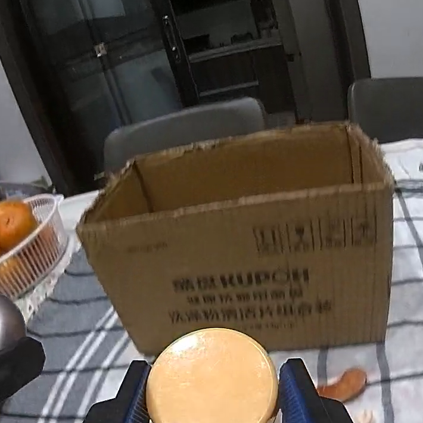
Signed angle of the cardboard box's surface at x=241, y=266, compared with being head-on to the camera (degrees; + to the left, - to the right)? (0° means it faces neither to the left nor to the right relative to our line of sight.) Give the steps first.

Normal (right, down, forward): [-0.19, 0.52, -0.83]
Result: 10

